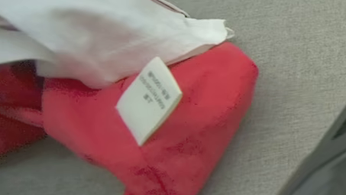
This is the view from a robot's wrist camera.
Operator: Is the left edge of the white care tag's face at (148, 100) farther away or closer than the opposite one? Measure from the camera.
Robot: farther away
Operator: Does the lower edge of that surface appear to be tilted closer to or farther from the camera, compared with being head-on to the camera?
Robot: closer
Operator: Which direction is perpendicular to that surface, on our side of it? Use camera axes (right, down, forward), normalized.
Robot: [-0.84, -0.18, -0.51]
